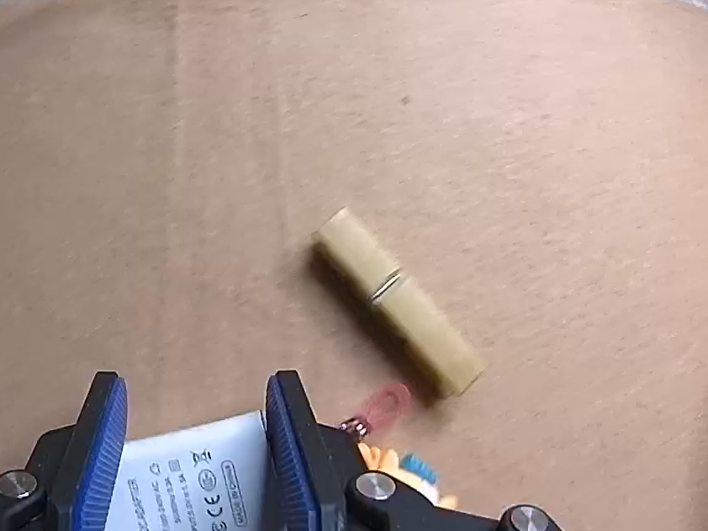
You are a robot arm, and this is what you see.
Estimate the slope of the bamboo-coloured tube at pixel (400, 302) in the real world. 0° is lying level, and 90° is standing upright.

0 degrees

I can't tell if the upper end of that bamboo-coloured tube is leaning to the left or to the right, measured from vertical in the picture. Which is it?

Left

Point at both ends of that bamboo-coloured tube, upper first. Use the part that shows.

(329, 219) and (467, 387)

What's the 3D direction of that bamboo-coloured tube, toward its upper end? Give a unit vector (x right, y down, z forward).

(-0.65, -0.75, 0.09)

